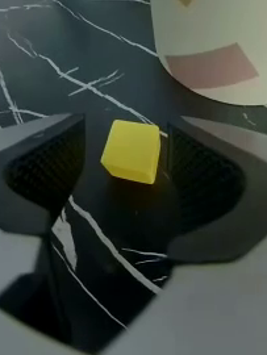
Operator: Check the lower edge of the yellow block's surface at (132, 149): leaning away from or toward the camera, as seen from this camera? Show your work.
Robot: Normal (right, down, forward): x=-0.16, y=-0.20, z=-0.97
Result: toward
